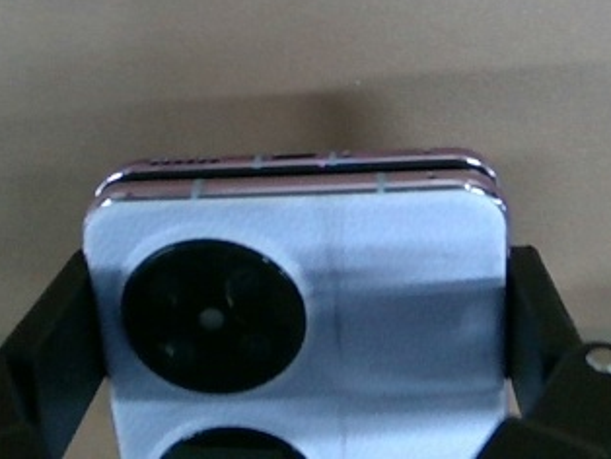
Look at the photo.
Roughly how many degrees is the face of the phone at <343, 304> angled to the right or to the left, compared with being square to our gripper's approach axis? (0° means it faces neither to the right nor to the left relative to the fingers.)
1° right.

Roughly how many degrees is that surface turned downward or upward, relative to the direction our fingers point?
4° down.

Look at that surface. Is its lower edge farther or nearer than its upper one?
Farther.

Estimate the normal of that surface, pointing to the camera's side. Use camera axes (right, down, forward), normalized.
[-0.03, 0.47, -0.88]

